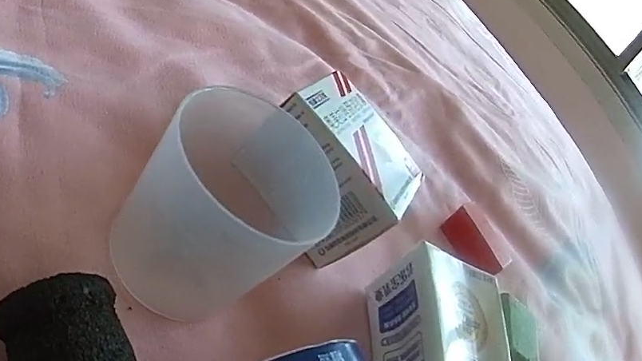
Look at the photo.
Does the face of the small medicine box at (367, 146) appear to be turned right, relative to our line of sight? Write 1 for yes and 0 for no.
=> 1
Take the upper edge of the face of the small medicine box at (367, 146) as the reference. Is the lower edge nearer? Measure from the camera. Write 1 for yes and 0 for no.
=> 1
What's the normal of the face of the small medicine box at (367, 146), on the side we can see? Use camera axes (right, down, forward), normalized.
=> [0.65, -0.51, -0.56]
